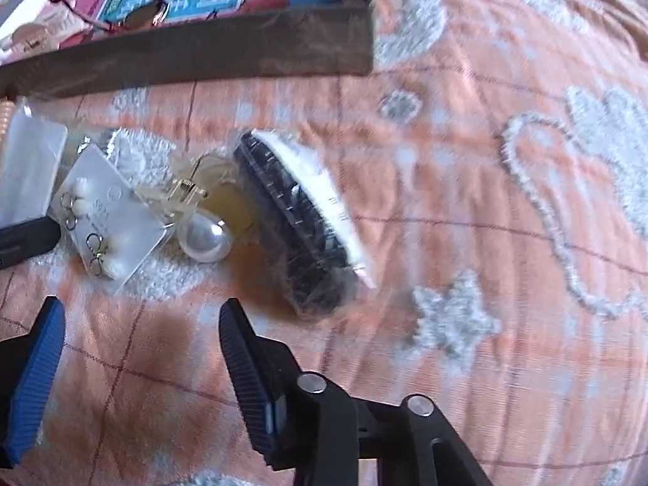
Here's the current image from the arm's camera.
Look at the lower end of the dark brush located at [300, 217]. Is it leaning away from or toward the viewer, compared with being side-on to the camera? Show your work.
Ends: lower [337, 310]; upper [256, 127]
Axis, upper to lower (right, down, forward): (0.41, 0.90, -0.15)
Result: toward
